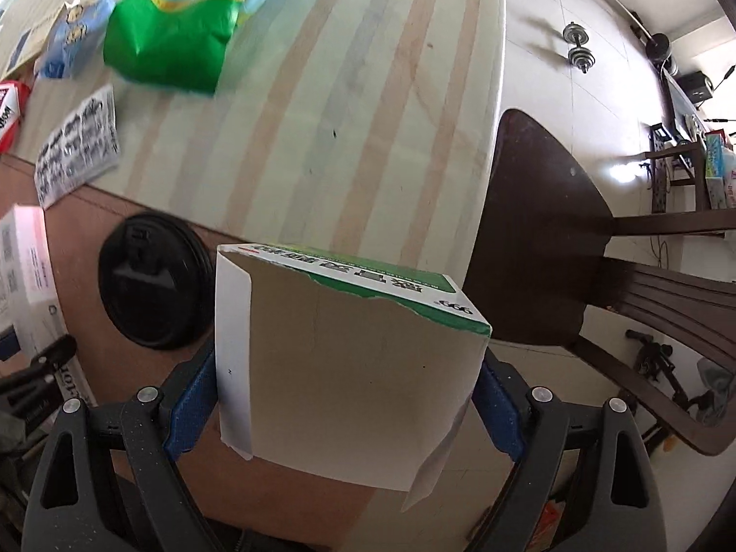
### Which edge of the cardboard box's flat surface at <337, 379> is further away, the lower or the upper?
lower

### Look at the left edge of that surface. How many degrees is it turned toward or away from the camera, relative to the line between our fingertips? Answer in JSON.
{"direction": "away", "degrees": 5}

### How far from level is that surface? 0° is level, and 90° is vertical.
9°

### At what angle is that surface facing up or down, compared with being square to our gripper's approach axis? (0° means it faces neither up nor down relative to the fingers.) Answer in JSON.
{"direction": "up", "degrees": 15}

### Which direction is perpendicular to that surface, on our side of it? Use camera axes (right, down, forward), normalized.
[-0.01, 0.09, -1.00]

